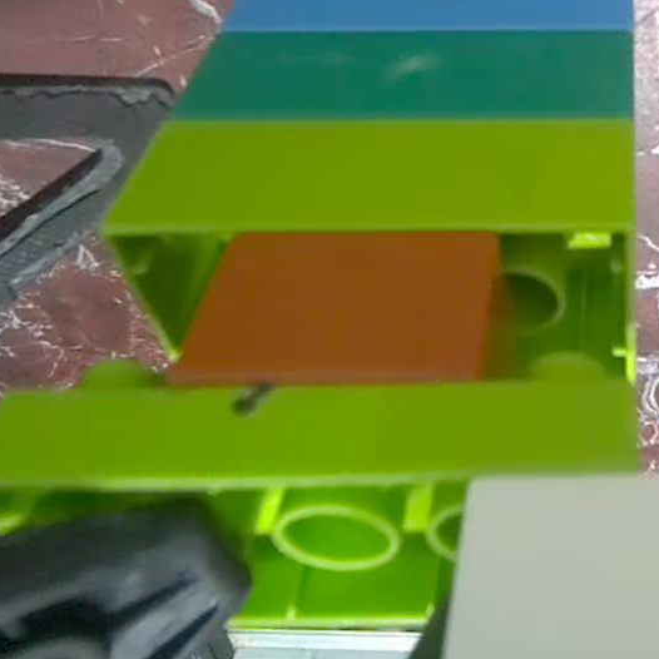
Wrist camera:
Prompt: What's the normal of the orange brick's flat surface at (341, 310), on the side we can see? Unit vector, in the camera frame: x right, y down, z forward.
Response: (-0.23, -0.57, -0.79)

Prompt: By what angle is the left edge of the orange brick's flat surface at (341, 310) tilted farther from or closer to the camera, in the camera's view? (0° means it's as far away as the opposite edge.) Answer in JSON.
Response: {"direction": "farther", "degrees": 16}

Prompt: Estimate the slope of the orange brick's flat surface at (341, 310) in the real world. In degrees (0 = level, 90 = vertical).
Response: 80 degrees

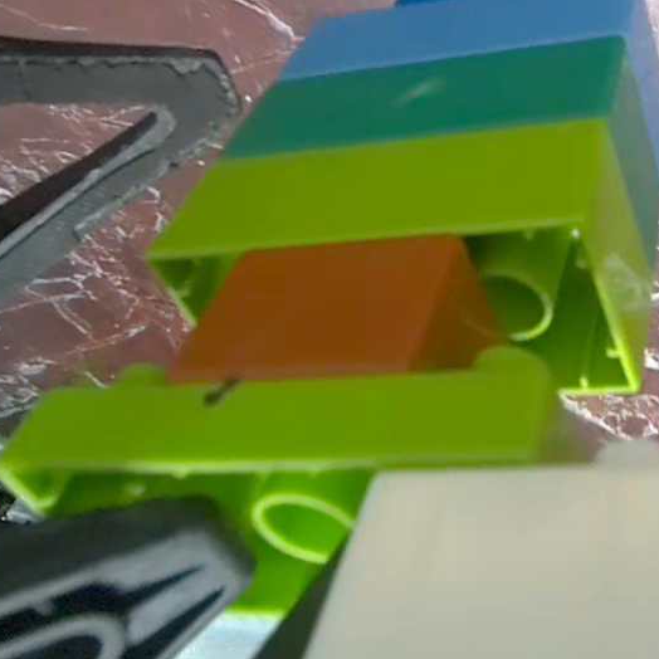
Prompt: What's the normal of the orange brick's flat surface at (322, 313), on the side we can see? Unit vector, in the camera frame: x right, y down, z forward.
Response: (-0.38, -0.63, -0.68)

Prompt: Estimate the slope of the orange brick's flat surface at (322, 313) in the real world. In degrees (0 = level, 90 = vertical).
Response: 89 degrees

